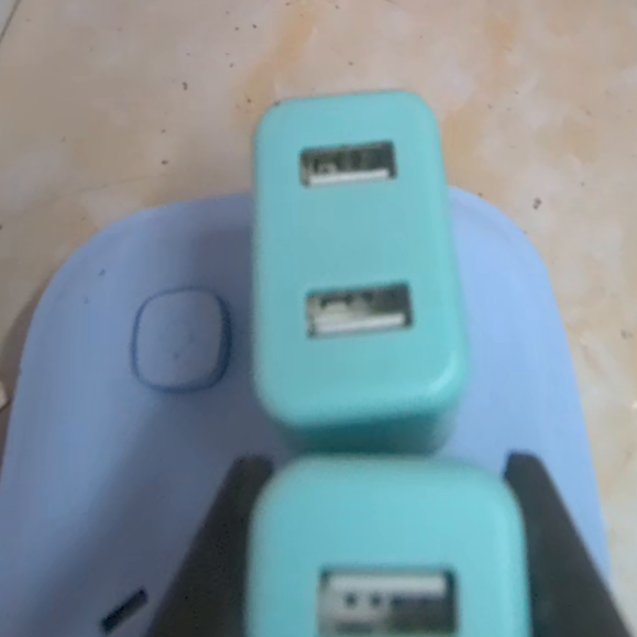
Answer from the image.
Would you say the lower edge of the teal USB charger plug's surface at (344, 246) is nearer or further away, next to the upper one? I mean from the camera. nearer
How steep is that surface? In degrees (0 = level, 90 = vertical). 1°
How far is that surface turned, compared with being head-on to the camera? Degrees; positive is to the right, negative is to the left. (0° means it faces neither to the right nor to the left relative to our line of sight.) -1
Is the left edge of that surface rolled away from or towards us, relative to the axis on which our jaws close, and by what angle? towards by 1°
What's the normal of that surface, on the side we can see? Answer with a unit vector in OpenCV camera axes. x=-0.05, y=-0.24, z=-0.97
